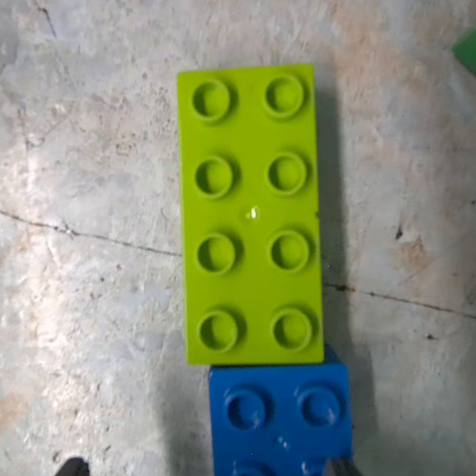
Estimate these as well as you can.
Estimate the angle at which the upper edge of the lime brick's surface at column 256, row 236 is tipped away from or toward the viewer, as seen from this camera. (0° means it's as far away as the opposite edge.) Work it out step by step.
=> Normal (right, down, forward): [-0.01, 0.00, -1.00]
Result: 0°
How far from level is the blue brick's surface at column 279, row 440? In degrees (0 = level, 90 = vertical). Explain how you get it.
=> Normal (right, down, forward): [0.00, 0.07, -1.00]
Up: [0.01, 0.02, -1.00]
Result: 3°
